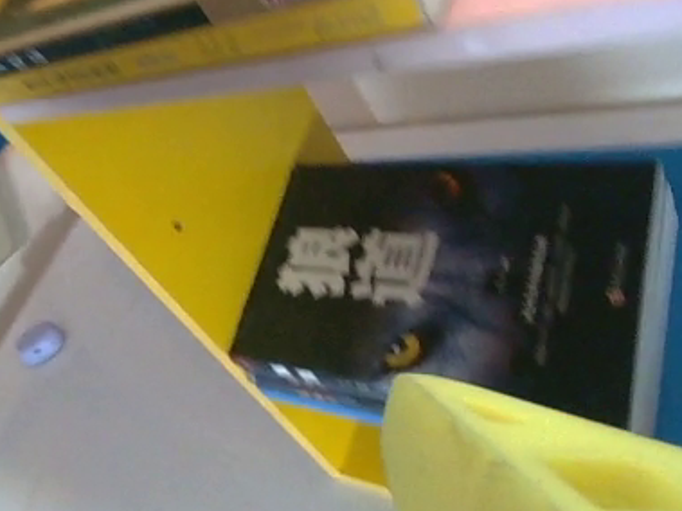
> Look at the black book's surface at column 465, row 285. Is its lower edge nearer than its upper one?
Yes
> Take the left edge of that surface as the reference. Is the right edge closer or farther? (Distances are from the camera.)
Closer
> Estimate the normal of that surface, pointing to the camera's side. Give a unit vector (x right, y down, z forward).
(-0.41, -0.51, -0.76)
